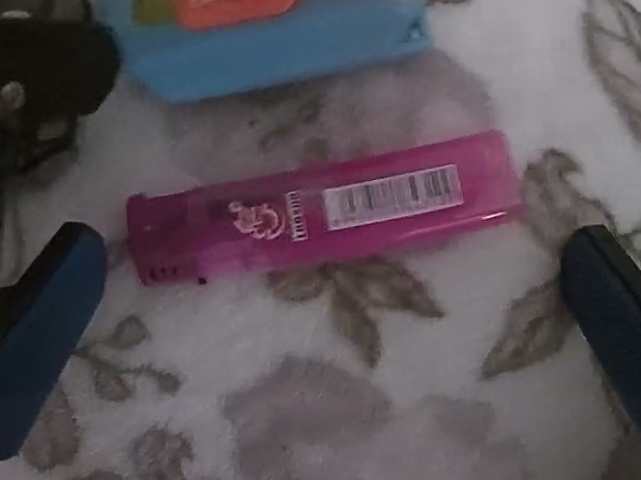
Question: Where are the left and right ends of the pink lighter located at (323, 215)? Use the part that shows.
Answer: (129, 249) and (515, 169)

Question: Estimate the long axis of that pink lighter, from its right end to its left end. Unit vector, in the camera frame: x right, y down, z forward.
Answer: x=-0.98, y=0.20, z=0.08

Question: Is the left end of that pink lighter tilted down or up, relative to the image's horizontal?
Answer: down

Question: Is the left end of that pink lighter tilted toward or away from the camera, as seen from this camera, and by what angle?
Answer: 5° away from the camera

